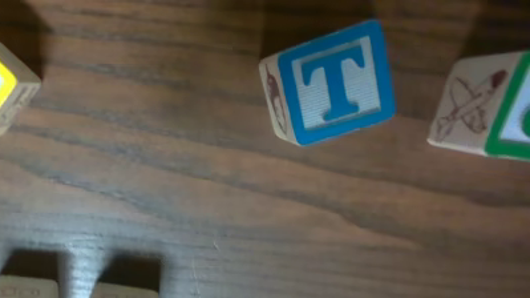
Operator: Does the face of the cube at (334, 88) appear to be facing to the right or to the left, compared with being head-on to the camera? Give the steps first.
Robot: Normal (right, down, forward): (0.19, 0.12, -0.97)
Result: Right.
